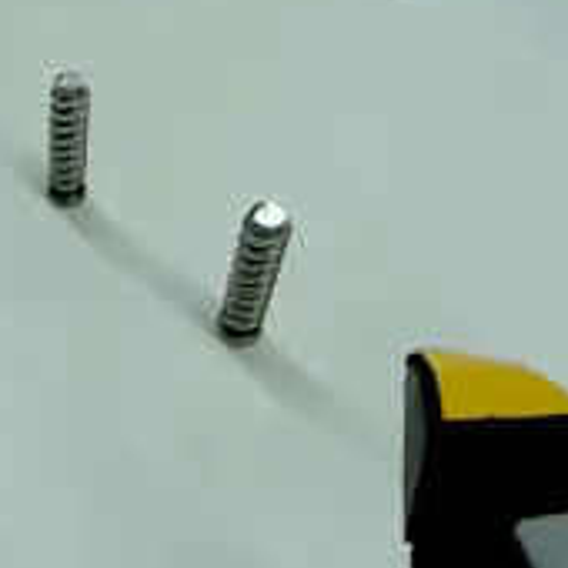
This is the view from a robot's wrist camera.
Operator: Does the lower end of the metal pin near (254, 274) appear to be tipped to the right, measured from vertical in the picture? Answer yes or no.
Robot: No
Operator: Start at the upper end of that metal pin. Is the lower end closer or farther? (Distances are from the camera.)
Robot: Farther
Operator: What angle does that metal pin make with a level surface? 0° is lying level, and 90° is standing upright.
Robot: 88 deg
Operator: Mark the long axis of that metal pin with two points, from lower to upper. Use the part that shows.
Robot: (234, 345) and (273, 202)
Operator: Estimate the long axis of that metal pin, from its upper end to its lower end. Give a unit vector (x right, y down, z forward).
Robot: (-0.21, 0.68, 0.70)
